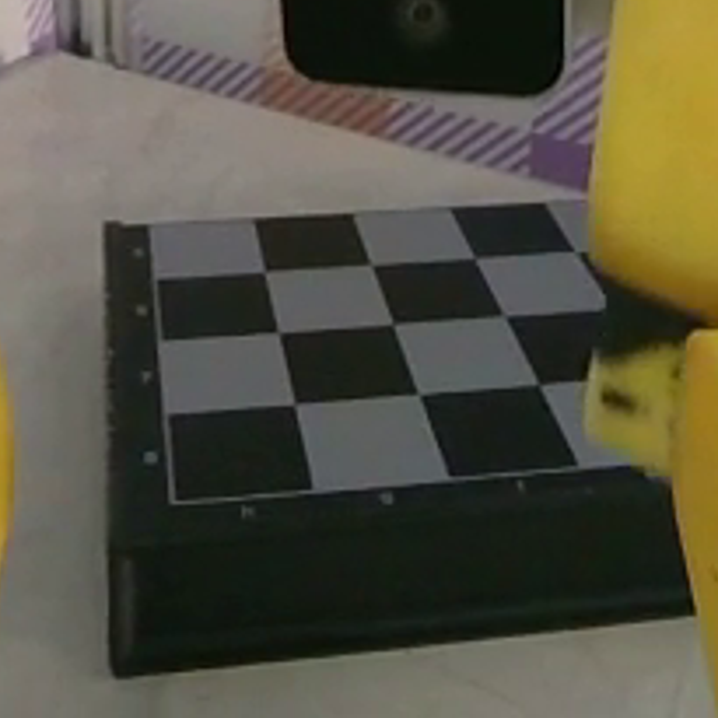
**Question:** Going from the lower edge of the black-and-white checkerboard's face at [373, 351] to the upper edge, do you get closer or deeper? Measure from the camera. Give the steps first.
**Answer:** Normal (right, down, forward): (0.03, -0.83, -0.56)
Result: Deeper

